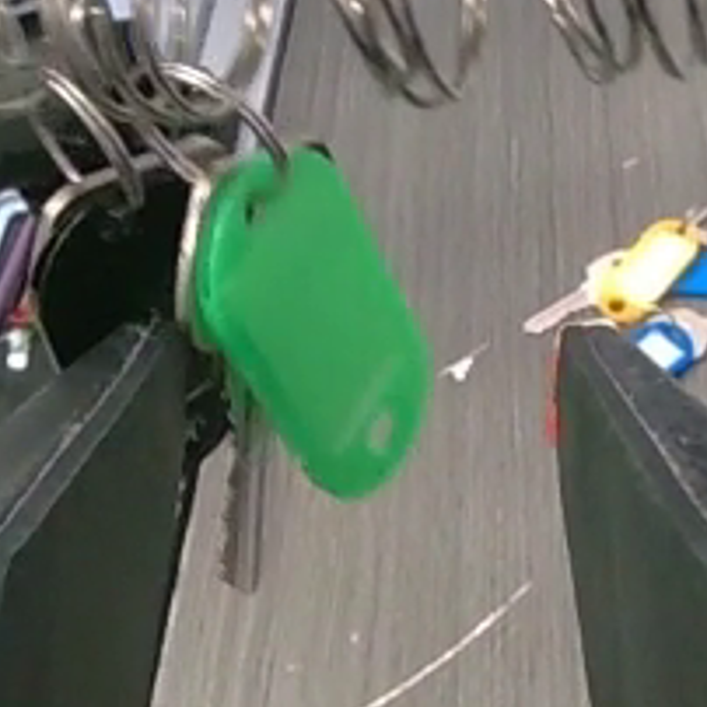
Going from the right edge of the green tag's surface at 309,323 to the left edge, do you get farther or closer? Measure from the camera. Closer.
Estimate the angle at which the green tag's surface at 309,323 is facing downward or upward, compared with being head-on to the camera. Downward by 6°.
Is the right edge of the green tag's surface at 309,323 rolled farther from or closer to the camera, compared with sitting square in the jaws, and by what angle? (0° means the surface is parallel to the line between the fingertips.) Farther from the camera by 56°.
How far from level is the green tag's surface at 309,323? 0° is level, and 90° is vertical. 79°.
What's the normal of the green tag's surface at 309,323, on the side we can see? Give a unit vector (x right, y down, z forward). x=0.81, y=0.08, z=-0.58
